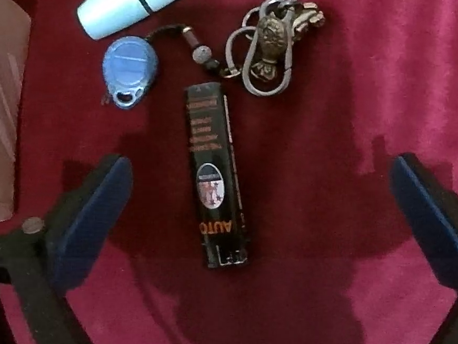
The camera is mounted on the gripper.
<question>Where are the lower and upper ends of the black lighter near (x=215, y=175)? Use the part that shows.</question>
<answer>(x=229, y=266) and (x=203, y=82)</answer>
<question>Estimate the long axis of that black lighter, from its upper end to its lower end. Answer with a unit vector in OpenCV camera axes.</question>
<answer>x=0.14, y=0.99, z=-0.02</answer>
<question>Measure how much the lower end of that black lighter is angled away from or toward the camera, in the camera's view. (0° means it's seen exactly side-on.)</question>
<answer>Toward by 1°</answer>
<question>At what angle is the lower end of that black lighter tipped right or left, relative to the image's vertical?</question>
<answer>Right by 8°</answer>
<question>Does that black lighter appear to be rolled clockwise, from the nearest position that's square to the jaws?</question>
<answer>No</answer>
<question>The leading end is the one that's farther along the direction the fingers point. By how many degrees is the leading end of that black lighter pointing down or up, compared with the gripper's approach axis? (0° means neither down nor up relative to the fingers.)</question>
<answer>Up by 56°</answer>
